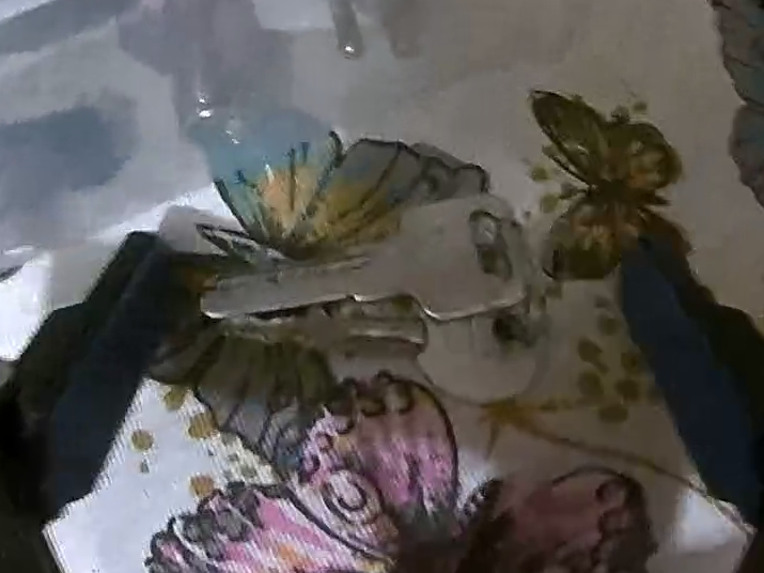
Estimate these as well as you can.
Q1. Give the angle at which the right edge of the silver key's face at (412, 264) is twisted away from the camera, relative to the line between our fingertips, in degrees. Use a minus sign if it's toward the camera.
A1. 6

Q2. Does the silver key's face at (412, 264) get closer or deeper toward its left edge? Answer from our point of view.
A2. Closer

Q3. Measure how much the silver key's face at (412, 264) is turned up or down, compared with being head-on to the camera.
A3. Up by 14 degrees

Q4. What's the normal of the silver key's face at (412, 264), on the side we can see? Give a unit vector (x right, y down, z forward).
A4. (0.10, -0.21, -0.97)

